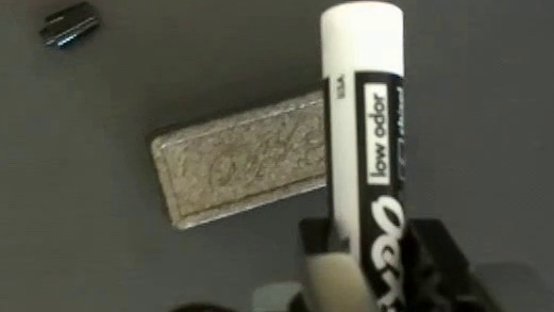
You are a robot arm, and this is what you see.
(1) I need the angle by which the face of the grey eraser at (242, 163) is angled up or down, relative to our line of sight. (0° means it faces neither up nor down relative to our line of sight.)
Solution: Down by 10°
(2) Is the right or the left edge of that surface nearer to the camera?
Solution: Left
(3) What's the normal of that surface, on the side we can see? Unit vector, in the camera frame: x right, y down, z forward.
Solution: [0.25, 0.15, -0.96]
